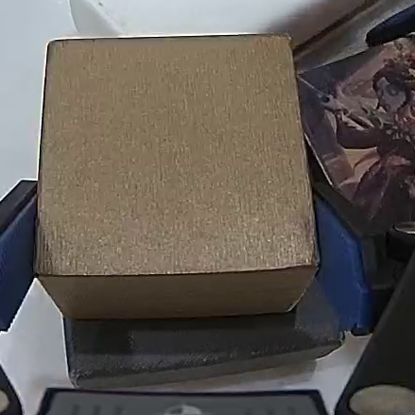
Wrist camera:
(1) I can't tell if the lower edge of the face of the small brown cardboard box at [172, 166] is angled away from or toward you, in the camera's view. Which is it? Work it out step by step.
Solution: Normal (right, down, forward): [0.03, -0.37, -0.93]
Result: toward
